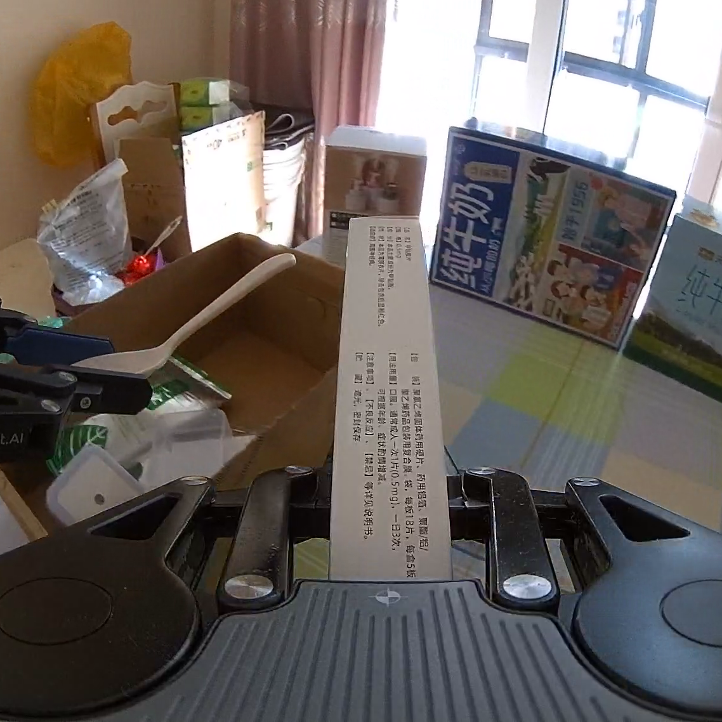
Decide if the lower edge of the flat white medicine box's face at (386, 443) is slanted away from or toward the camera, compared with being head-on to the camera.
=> Toward.
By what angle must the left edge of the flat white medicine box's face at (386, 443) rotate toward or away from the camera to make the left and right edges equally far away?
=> Turn it 1 degree toward the camera.
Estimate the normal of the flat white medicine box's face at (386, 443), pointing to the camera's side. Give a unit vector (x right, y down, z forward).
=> x=-0.05, y=-0.59, z=-0.80
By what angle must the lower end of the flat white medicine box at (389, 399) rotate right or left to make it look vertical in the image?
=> Turn it 1 degree left.
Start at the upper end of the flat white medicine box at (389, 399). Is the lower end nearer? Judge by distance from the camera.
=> Yes.
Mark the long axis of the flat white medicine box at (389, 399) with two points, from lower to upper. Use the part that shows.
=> (393, 581) and (384, 216)
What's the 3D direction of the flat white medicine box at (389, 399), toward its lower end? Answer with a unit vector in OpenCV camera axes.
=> x=-0.02, y=0.81, z=-0.59
